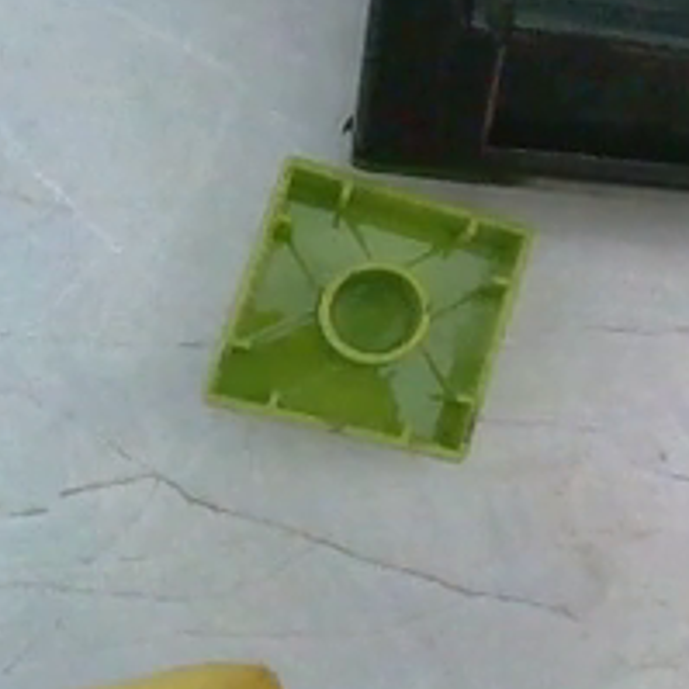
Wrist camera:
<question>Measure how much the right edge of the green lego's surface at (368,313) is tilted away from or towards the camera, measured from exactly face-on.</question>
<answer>away from the camera by 3 degrees</answer>
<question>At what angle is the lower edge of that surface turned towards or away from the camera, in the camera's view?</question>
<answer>towards the camera by 5 degrees</answer>
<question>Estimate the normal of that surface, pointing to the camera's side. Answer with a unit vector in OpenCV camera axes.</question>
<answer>(0.04, -0.06, -1.00)</answer>
